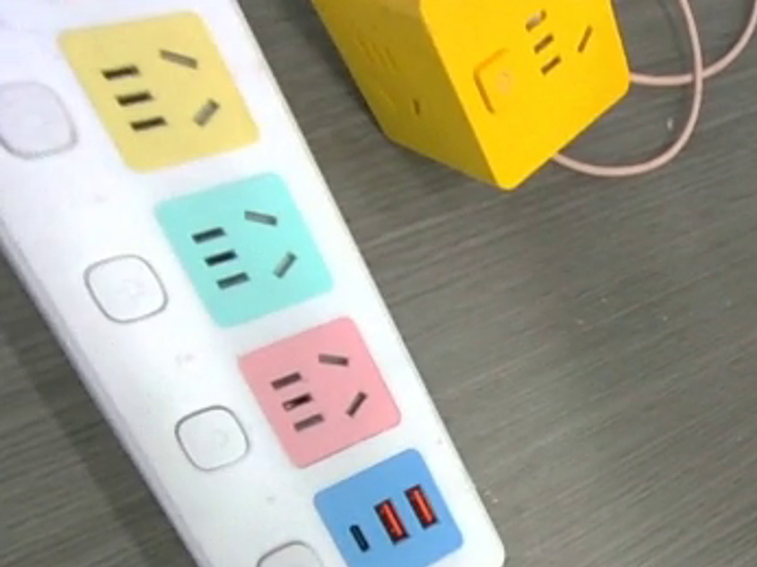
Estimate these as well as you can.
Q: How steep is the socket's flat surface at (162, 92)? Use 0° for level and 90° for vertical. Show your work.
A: Normal (right, down, forward): (0.24, -0.20, -0.95)
Up: (0.24, -0.20, -0.95)
Result: 1°
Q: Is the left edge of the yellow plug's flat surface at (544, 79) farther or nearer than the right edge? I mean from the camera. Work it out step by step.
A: Normal (right, down, forward): (0.54, 0.27, -0.80)
Result: nearer
